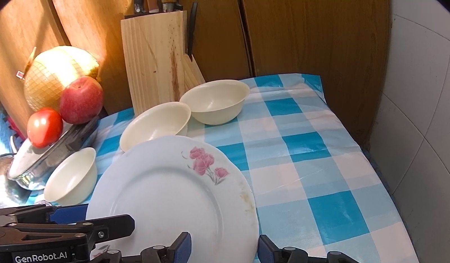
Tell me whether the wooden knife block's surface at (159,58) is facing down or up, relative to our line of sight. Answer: down
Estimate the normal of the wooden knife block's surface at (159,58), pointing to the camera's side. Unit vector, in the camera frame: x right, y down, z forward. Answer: x=0.05, y=0.56, z=-0.83
